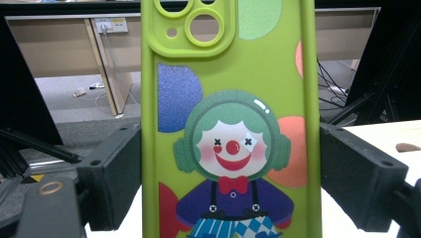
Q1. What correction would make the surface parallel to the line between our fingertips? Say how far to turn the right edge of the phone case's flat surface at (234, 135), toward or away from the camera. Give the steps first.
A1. Normal (right, down, forward): x=0.02, y=-0.02, z=-1.00
Line between the fingertips: x=1.00, y=0.01, z=0.00
Result: turn it toward the camera by 1°

